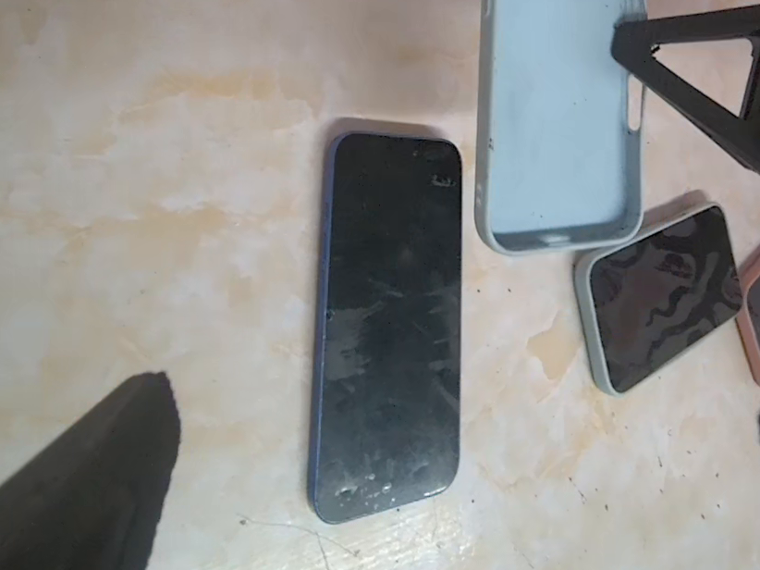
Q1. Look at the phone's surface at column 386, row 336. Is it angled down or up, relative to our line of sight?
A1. down

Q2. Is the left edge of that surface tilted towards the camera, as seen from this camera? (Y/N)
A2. Y

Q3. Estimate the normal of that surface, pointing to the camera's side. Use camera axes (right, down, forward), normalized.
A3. x=0.49, y=0.08, z=-0.87

